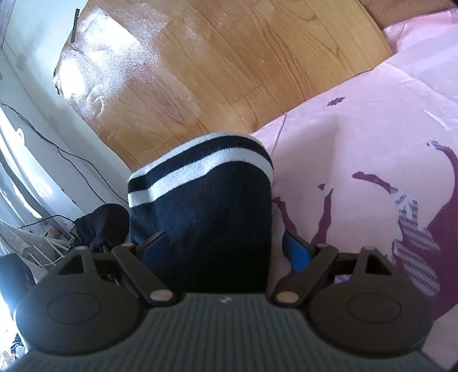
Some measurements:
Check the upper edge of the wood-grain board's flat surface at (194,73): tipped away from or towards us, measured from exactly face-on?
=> towards
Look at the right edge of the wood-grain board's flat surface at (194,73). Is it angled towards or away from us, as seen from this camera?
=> towards
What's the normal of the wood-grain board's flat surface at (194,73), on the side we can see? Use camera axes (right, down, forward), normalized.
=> x=-0.23, y=0.65, z=-0.73
